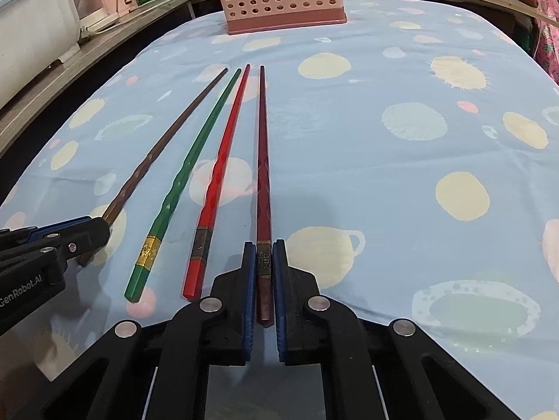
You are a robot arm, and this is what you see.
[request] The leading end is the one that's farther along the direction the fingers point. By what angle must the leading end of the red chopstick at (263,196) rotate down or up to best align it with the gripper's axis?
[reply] turn it 32 degrees down
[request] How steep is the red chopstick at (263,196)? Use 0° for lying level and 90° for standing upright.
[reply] 1 degree
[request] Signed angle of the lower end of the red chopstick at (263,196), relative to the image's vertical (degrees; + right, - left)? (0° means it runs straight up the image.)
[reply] 1
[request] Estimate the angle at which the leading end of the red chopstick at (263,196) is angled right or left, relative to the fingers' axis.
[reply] 1 degree left
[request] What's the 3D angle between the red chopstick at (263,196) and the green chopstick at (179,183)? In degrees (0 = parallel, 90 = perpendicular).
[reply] 12 degrees
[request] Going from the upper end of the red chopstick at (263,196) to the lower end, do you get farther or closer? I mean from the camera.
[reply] closer
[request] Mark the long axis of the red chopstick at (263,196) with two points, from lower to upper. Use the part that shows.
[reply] (265,327) and (262,65)
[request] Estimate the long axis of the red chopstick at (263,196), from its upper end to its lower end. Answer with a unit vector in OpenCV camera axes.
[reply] (0.05, 0.79, -0.61)
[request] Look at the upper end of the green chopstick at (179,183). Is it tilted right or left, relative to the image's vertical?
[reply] right
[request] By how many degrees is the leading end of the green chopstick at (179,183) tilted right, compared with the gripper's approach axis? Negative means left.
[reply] 13
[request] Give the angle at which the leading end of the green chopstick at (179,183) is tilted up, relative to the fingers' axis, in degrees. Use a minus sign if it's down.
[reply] 35
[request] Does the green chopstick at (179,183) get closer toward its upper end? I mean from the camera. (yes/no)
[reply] no
